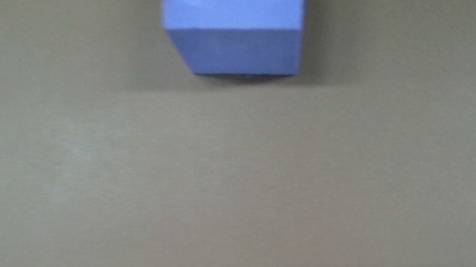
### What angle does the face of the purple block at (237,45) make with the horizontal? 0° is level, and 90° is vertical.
87 degrees

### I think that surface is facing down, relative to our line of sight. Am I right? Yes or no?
yes

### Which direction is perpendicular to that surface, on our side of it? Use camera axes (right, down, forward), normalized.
(-0.06, 0.97, -0.22)

